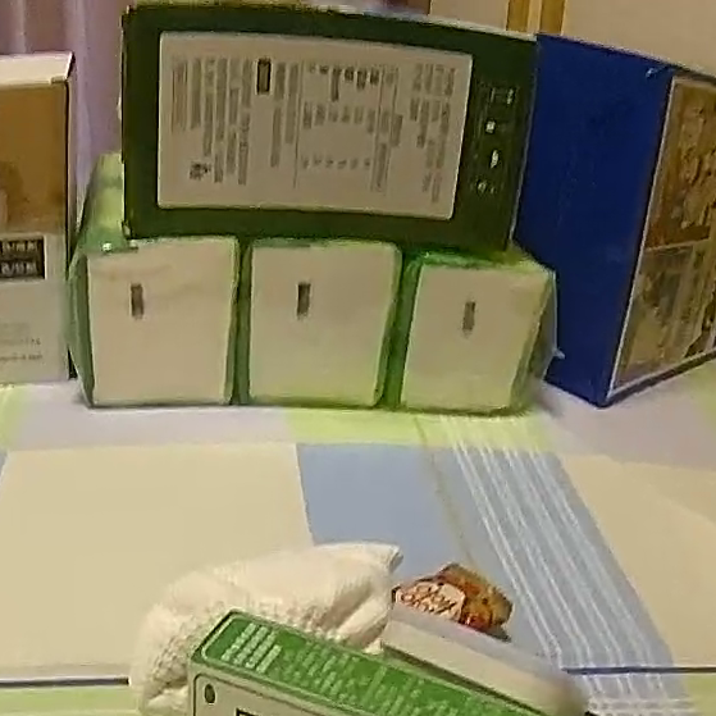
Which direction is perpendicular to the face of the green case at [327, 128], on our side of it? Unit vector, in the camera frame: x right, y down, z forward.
(0.21, 0.39, -0.90)

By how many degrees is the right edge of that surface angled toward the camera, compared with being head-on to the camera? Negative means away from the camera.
-11

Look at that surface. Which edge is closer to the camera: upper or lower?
the upper edge

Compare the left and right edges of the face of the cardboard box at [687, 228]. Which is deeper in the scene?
the right edge

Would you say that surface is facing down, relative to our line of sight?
yes

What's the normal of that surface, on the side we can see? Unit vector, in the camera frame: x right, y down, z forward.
(0.75, 0.31, -0.58)

